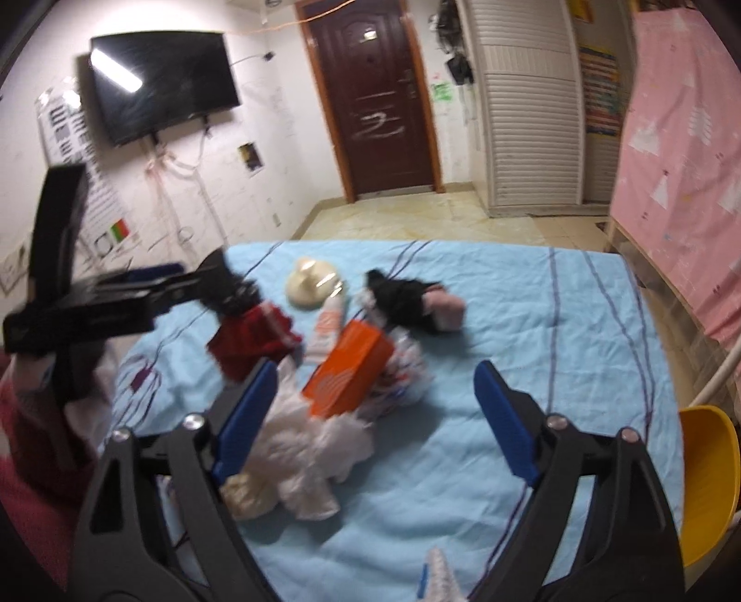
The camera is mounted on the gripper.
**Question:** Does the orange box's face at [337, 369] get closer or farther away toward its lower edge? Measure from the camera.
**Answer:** closer

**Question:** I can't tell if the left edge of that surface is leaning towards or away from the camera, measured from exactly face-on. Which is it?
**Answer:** away from the camera

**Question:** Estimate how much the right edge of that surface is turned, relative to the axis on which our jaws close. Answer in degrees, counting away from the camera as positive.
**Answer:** -25

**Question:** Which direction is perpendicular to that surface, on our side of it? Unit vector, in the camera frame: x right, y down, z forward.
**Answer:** (-0.42, -0.46, -0.78)

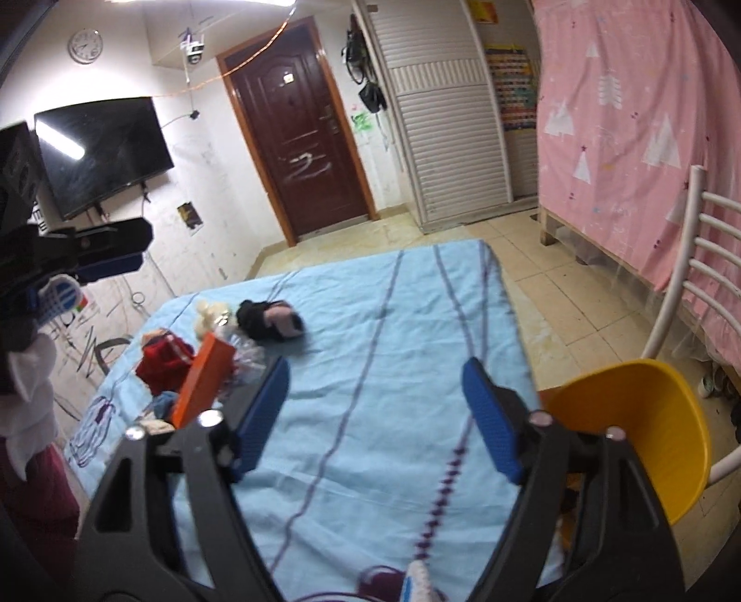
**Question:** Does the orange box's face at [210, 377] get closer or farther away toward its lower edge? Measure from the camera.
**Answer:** farther away

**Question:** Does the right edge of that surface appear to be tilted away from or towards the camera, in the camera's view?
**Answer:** away from the camera

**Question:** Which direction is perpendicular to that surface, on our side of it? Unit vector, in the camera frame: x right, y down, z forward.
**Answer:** (0.74, 0.09, -0.66)

